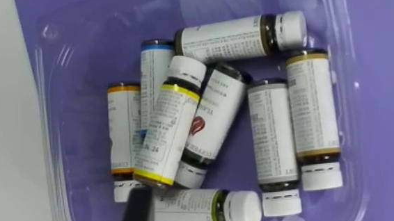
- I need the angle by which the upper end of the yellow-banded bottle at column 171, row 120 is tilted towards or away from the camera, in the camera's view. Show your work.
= Ends: upper column 190, row 57; lower column 152, row 182
Axis, lower to upper (right, down, forward): [0.28, -0.94, 0.19]
Result: 9 degrees away
